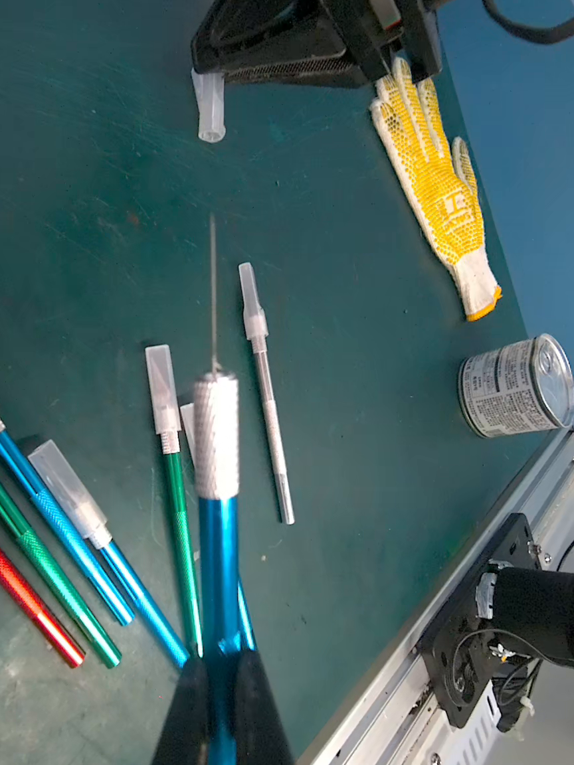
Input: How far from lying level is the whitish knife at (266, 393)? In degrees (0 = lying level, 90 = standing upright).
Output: 0 deg
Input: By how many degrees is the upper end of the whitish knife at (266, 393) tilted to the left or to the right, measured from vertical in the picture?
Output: 10 deg to the left
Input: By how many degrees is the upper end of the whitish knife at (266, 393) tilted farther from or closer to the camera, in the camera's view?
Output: 1 deg farther from the camera
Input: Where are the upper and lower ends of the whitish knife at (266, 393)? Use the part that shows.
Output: (244, 262) and (289, 524)
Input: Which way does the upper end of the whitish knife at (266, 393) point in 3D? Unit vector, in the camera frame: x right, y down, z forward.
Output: x=-0.18, y=-0.98, z=0.03
